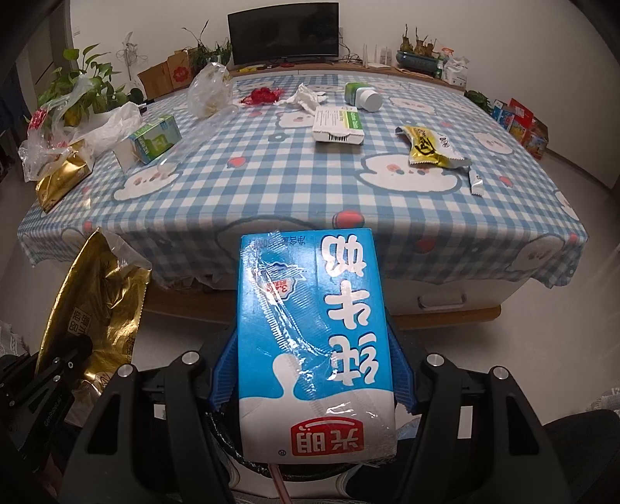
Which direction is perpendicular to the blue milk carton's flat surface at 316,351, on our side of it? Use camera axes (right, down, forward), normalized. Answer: (-0.03, -0.49, -0.87)
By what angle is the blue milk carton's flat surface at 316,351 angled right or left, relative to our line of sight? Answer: 0 degrees
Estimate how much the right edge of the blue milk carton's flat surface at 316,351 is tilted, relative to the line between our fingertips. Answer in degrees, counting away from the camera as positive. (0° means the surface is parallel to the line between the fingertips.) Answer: 0
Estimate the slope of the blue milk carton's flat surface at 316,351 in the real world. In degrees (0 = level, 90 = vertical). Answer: 7 degrees
